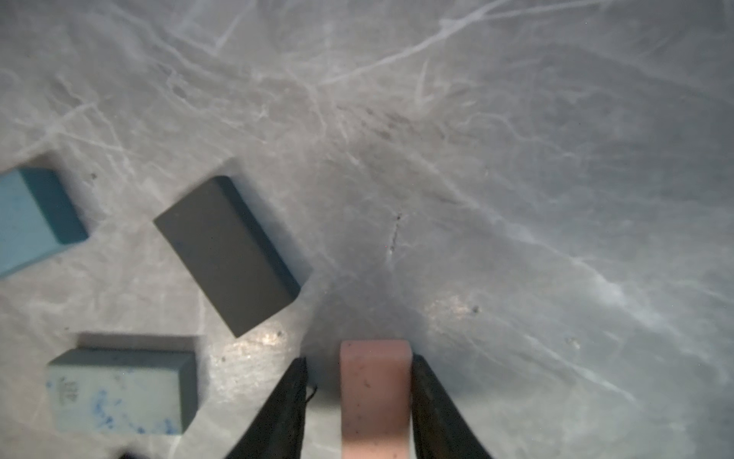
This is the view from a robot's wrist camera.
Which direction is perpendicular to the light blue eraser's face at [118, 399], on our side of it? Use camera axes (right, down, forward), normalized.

[0.05, 0.18, -0.98]

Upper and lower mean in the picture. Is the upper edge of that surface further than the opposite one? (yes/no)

No.

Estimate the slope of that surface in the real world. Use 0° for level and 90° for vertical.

1°.

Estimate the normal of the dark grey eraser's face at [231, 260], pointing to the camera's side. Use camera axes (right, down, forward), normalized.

[0.02, 0.18, -0.98]

